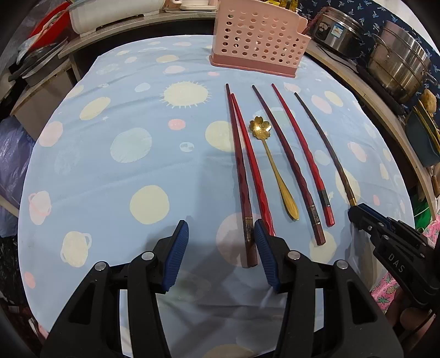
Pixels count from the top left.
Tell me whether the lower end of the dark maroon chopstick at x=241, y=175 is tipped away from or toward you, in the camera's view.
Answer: Toward.
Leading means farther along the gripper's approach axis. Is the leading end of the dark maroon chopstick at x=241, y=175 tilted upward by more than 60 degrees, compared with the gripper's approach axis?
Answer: No.
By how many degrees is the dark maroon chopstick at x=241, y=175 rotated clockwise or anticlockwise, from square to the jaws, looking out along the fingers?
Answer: 4 degrees anticlockwise.
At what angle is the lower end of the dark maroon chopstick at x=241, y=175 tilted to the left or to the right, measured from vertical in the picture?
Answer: 8 degrees right.
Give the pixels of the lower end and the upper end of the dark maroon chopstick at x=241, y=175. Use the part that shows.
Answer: x=251, y=266 and x=227, y=83
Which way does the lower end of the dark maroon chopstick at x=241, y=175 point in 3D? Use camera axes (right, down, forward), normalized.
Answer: [0.05, 0.88, -0.47]
